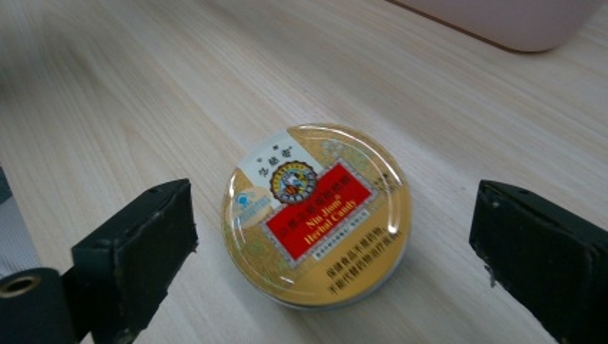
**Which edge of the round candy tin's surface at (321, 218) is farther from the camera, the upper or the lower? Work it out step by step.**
Normal (right, down, forward): (-0.18, -0.44, -0.88)
Result: The upper edge.

